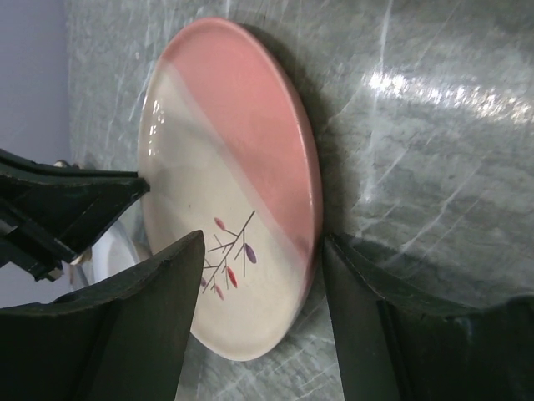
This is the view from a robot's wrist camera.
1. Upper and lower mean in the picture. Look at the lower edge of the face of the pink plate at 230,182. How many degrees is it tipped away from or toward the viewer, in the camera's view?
away from the viewer by 8°
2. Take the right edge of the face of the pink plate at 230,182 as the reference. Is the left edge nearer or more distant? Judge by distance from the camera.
more distant
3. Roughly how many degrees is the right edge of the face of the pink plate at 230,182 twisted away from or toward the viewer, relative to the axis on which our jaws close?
toward the viewer by 49°
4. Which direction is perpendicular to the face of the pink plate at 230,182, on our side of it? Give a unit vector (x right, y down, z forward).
x=-0.77, y=0.11, z=-0.63
